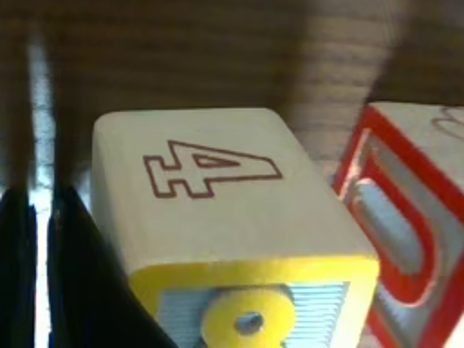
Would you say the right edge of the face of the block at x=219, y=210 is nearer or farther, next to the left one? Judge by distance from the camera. Farther
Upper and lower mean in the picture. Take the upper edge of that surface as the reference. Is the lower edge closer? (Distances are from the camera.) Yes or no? Yes
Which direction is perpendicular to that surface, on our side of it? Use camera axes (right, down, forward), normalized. x=0.17, y=-0.77, z=-0.62
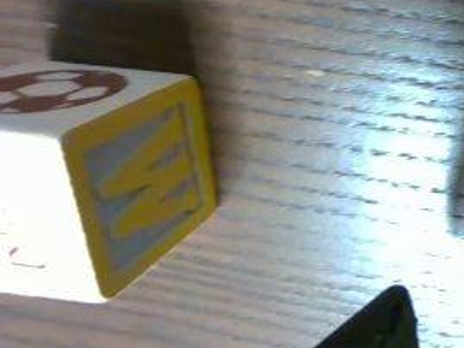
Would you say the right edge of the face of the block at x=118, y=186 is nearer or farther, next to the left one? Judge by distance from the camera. Farther
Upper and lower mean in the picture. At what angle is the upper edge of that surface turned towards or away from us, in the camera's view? 10° towards
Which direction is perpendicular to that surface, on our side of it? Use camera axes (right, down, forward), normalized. x=0.83, y=0.10, z=-0.54
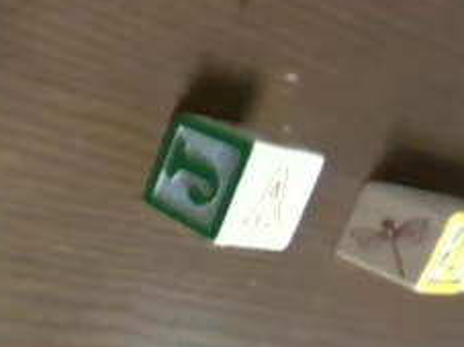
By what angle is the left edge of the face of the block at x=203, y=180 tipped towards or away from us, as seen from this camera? 37° away
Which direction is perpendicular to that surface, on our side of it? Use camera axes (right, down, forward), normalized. x=-0.57, y=-0.10, z=-0.82
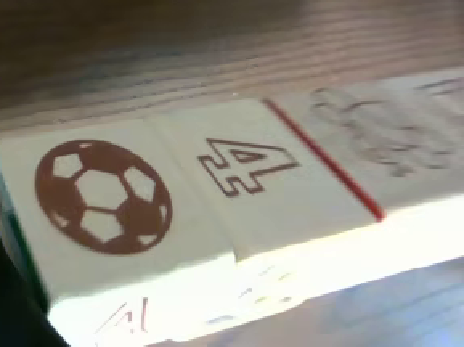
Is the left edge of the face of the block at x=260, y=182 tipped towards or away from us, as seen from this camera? Towards
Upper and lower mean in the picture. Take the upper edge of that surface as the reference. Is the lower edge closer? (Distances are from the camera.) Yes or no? Yes
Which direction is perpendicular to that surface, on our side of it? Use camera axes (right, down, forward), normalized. x=0.42, y=-0.64, z=-0.64
